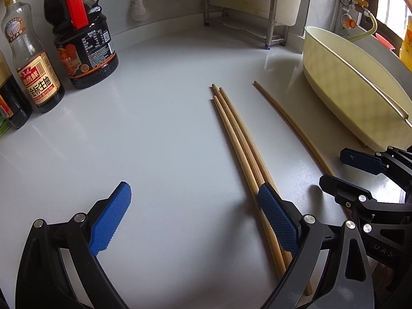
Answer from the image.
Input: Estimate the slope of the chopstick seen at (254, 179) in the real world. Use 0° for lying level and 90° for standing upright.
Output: 0°
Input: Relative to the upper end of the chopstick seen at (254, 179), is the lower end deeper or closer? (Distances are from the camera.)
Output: closer
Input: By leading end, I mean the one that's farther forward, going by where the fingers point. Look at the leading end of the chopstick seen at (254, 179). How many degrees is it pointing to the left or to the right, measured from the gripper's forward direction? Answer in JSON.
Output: {"direction": "left", "degrees": 11}
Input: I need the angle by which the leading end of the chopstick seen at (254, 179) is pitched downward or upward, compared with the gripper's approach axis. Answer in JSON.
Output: {"direction": "up", "degrees": 37}
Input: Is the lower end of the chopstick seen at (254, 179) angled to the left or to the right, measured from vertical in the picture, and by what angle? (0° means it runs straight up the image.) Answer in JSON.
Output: {"direction": "right", "degrees": 18}
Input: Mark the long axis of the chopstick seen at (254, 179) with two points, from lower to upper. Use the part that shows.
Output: (281, 277) and (216, 82)
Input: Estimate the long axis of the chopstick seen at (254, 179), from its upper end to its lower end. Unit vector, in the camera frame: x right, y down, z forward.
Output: [0.20, 0.84, -0.51]
